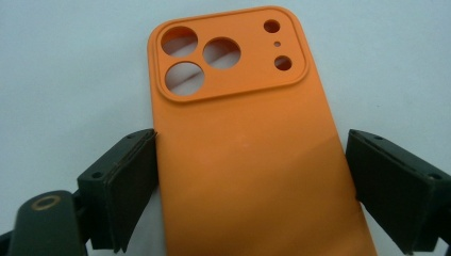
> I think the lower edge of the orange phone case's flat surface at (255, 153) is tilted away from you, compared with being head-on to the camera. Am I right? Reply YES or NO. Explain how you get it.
Normal (right, down, forward): (-0.01, -0.28, -0.96)
Result: NO
